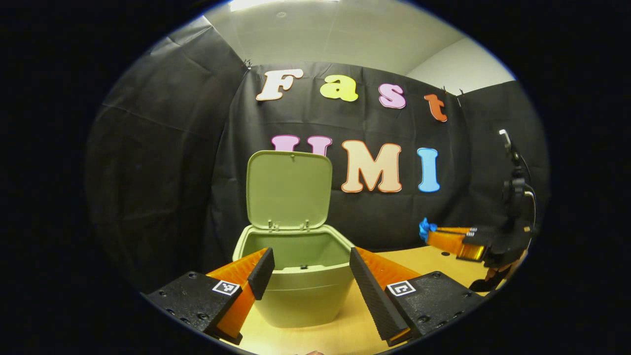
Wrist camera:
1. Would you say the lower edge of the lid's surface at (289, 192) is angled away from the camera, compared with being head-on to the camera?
yes
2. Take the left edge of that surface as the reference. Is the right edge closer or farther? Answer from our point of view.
farther
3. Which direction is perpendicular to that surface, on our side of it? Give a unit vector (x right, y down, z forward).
x=0.31, y=0.12, z=-0.94
